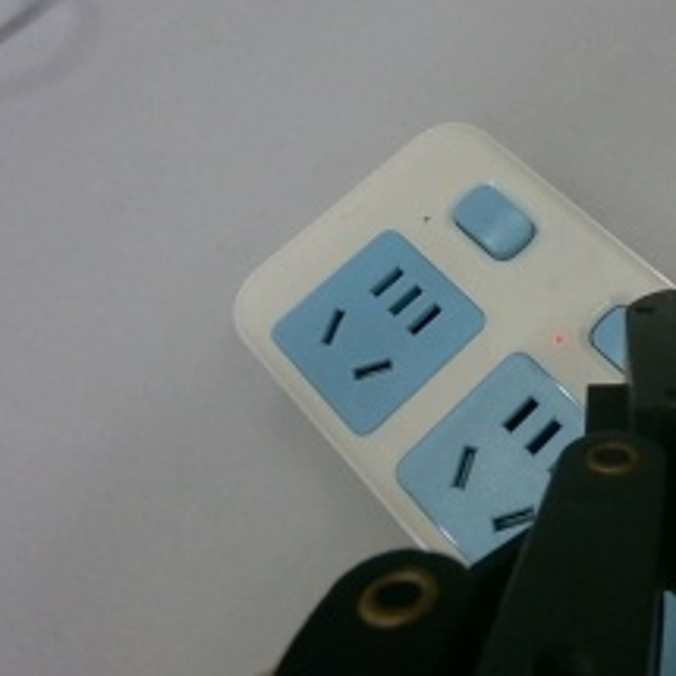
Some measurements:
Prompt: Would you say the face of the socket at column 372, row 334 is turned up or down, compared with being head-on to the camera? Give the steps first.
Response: Normal (right, down, forward): [-0.41, -0.36, -0.84]
Result: up

